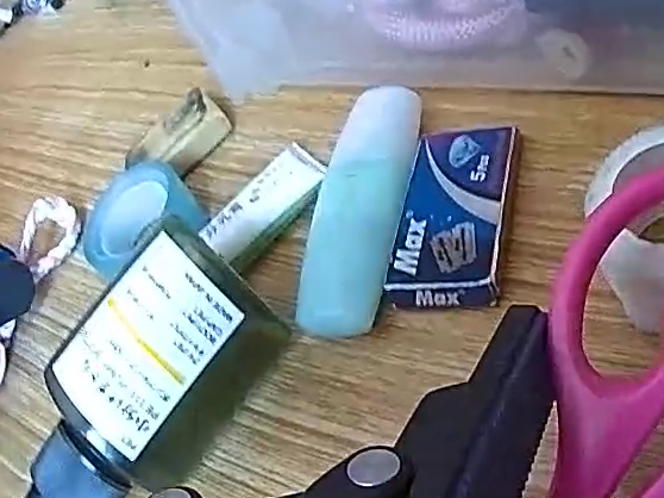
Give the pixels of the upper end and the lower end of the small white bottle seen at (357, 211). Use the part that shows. (391, 84) and (329, 340)
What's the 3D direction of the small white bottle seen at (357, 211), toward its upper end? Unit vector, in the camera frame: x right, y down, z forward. (0.23, -0.86, 0.46)
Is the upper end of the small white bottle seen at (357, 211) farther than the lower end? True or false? True
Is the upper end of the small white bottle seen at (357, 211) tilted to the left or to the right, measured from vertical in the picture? Right
